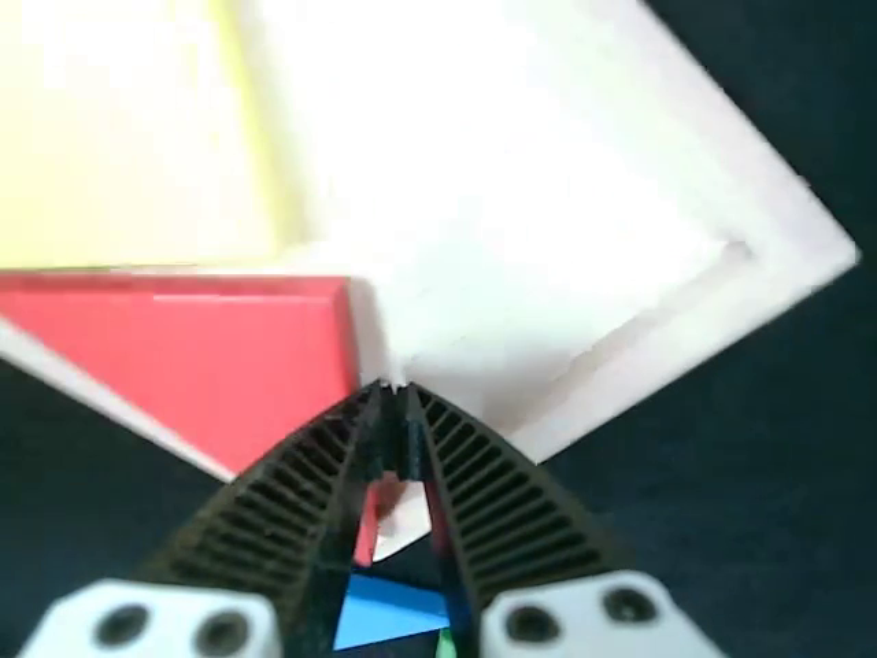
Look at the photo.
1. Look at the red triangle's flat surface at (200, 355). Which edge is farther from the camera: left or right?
Left
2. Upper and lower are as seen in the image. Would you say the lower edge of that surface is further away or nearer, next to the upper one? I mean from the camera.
Further away
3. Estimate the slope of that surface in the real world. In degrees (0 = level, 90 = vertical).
2 deg
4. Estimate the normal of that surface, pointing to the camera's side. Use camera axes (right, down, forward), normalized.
(-0.11, 0.59, -0.80)
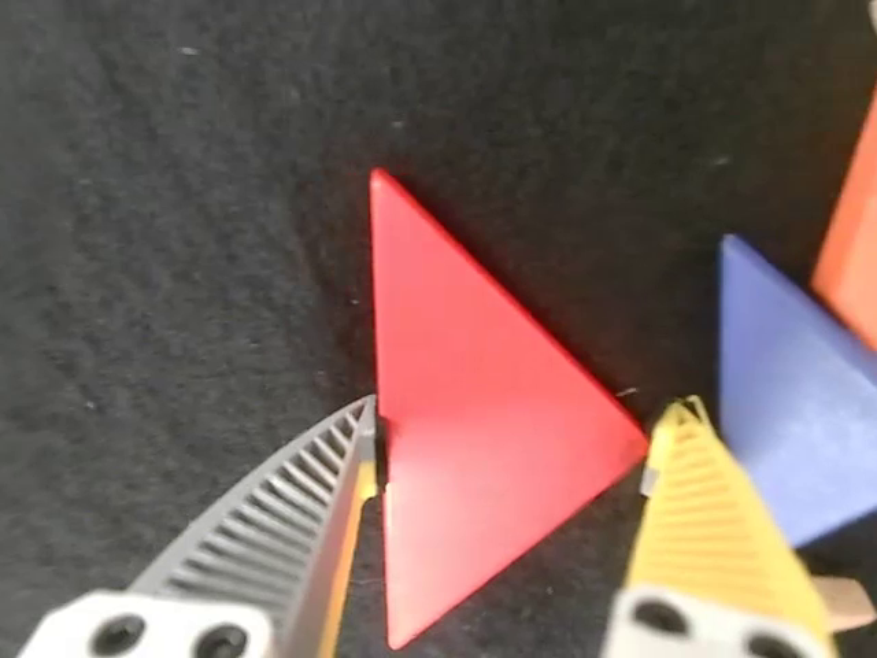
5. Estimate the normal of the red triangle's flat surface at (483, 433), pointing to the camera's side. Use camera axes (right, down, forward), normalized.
(-0.03, 0.37, -0.93)
